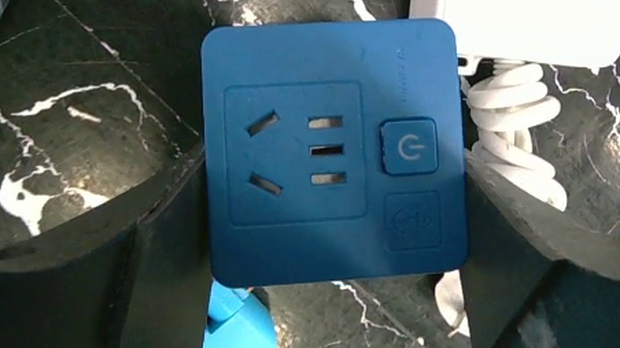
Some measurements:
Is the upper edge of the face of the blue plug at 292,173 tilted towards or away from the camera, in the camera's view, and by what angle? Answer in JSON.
{"direction": "towards", "degrees": 6}
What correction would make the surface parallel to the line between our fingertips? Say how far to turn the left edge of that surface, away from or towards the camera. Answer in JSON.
{"turn": "away", "degrees": 3}
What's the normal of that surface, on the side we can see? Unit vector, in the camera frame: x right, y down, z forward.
x=-0.01, y=0.11, z=-0.99
